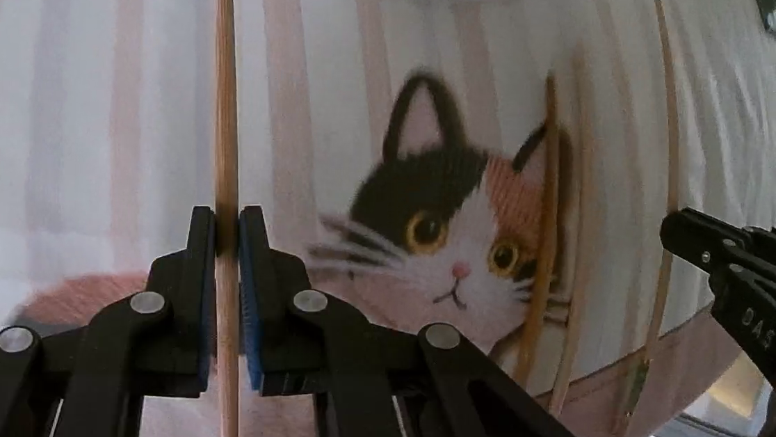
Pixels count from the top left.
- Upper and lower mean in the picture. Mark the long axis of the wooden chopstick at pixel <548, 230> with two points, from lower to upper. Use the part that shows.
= <517, 386> and <549, 72>
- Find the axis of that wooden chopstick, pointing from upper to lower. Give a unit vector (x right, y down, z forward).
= [-0.09, 1.00, 0.02]
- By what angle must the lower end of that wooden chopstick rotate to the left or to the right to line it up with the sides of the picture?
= turn it 6° right
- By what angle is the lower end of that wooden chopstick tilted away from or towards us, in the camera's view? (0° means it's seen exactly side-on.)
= 2° away
